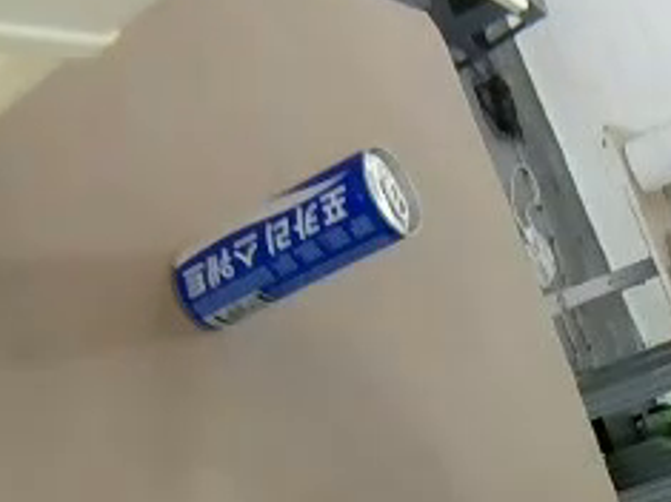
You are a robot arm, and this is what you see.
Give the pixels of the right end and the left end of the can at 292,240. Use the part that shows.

407,181 and 180,304

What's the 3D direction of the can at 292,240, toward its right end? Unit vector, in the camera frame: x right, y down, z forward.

[0.80, -0.41, -0.43]

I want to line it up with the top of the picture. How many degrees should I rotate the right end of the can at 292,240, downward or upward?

turn it 28 degrees down

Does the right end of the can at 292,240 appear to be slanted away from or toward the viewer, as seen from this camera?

toward

